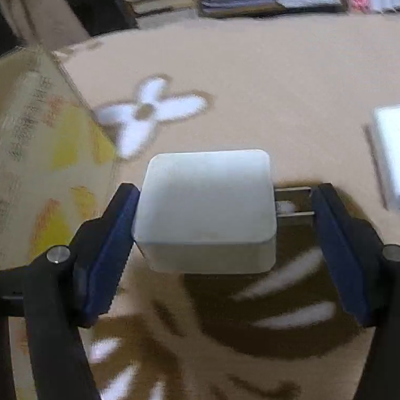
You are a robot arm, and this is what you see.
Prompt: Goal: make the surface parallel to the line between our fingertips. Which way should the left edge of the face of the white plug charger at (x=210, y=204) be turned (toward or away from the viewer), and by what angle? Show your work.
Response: Normal (right, down, forward): [-0.14, -0.52, -0.84]
Line between the fingertips: [1.00, 0.01, -0.08]
Result: Turn it toward the viewer by 5 degrees.

